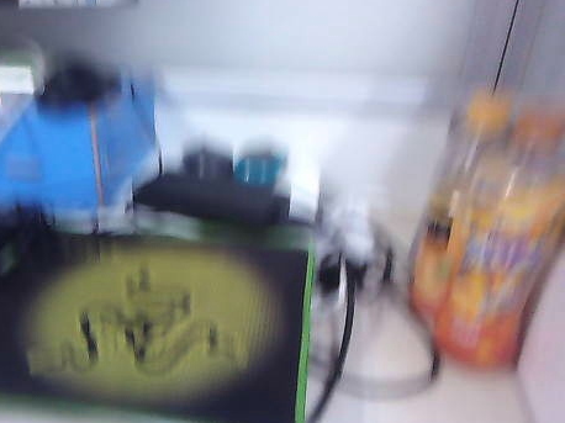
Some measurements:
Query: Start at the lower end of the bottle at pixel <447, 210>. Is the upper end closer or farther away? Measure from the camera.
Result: closer
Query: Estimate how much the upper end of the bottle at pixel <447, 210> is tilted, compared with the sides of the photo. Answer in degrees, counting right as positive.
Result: 17
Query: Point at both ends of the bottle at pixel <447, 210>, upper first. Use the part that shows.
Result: <483, 92> and <414, 321>
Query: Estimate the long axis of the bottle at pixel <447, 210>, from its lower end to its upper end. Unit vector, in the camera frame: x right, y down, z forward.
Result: [0.14, -0.92, -0.37]
